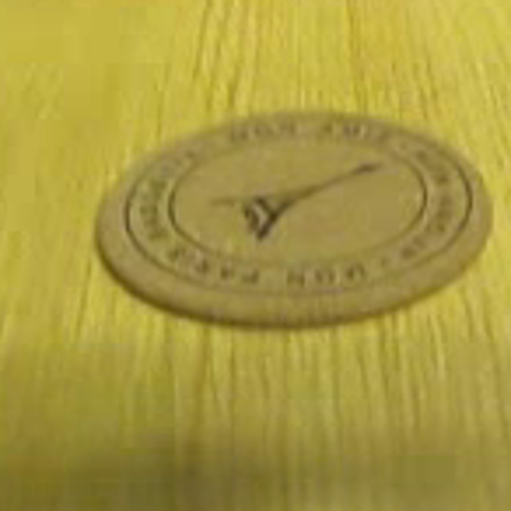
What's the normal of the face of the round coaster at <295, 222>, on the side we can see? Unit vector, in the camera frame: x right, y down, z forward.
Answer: x=-0.06, y=-0.78, z=-0.63
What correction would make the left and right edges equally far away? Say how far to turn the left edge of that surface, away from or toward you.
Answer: turn it 3 degrees toward me
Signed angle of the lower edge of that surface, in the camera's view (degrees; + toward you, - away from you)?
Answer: 53
